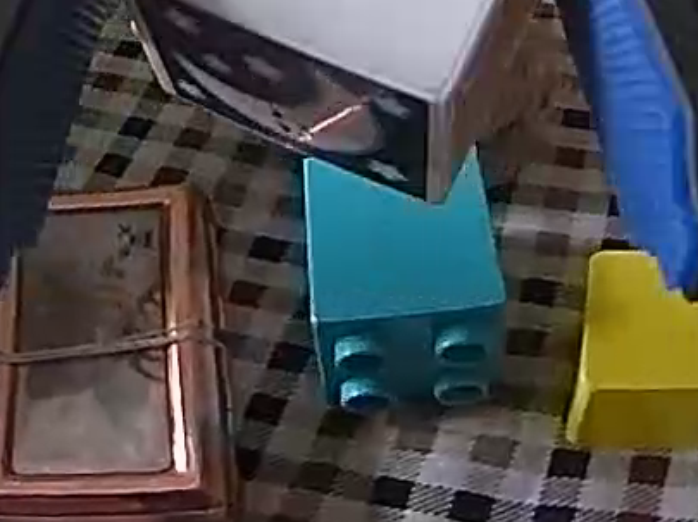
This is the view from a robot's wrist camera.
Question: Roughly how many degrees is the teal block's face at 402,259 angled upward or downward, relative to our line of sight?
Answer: up by 34°

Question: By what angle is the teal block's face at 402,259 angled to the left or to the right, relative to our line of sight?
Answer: left by 2°

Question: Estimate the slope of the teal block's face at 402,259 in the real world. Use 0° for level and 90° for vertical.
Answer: 0°

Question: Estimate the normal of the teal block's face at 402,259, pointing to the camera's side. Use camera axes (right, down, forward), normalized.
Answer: x=-0.05, y=-0.56, z=-0.83

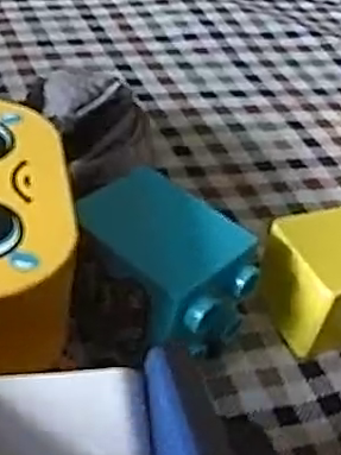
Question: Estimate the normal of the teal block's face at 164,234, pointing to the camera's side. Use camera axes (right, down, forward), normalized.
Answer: x=0.18, y=-0.74, z=-0.65

